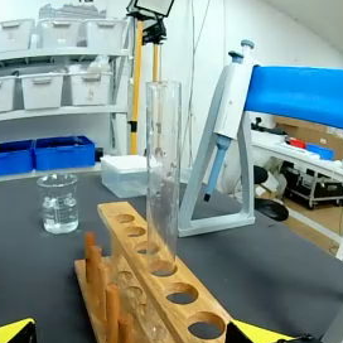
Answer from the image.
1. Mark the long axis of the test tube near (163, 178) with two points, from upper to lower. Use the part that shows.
(162, 81) and (161, 275)
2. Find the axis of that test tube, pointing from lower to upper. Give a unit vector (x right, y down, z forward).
[0.02, -0.97, -0.26]
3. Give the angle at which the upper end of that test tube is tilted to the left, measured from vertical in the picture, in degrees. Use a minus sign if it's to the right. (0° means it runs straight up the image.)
0
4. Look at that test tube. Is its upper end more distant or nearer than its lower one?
nearer
